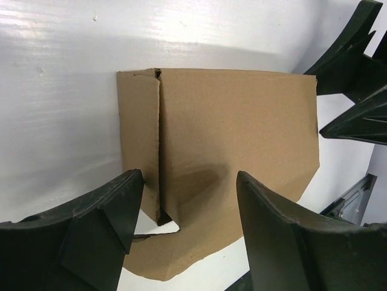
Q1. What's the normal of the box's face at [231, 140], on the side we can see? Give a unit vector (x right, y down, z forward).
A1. x=0.63, y=0.10, z=-0.77

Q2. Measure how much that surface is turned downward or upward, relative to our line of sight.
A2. 7 degrees down

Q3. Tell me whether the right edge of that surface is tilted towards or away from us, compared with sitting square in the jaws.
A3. Away

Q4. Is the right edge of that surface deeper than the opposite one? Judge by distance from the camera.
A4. Yes

